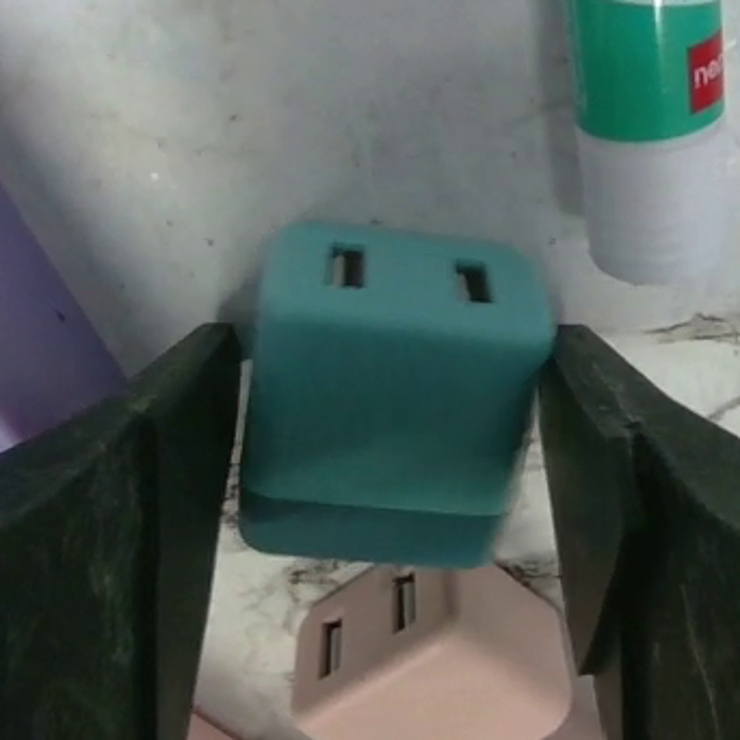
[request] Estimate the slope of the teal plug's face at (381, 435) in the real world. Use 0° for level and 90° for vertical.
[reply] 9 deg
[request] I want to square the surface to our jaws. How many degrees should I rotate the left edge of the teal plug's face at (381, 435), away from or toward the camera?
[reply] turn it away from the camera by 5 deg
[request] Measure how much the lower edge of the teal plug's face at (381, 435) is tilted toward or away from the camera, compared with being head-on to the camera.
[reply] away from the camera by 33 deg
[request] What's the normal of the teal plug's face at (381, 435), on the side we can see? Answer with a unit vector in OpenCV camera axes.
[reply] x=0.03, y=0.49, z=-0.87
